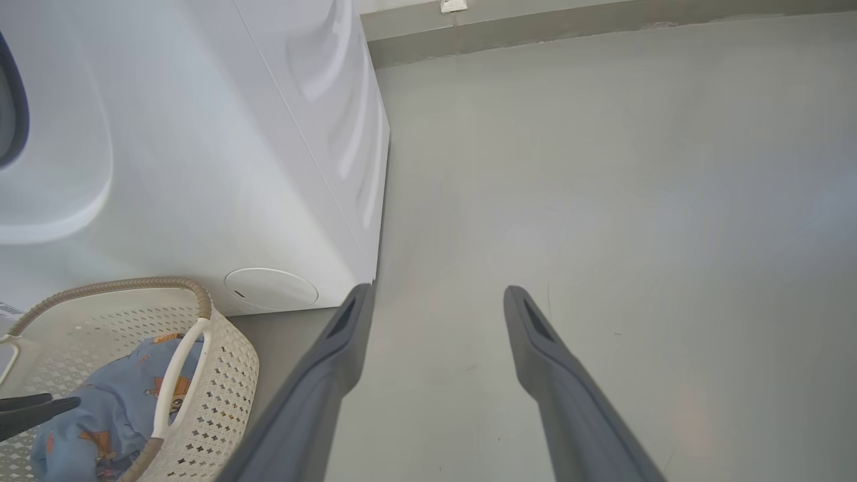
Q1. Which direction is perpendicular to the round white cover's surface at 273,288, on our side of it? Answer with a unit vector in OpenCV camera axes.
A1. [0.00, 0.80, -0.60]

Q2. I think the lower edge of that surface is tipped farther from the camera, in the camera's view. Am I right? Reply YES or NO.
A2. YES

